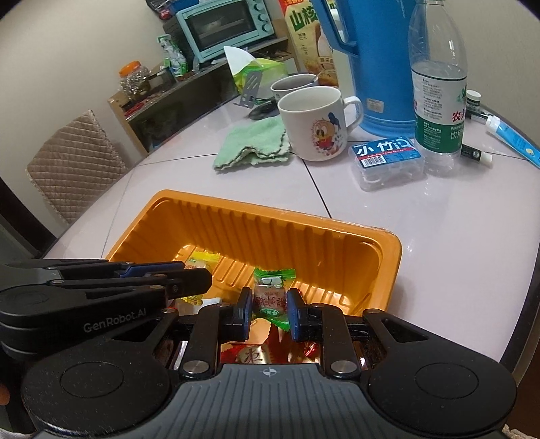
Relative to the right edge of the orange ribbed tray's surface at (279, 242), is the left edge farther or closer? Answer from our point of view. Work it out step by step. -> Normal (right, down, forward): (-0.52, 0.55, -0.66)
Result: farther
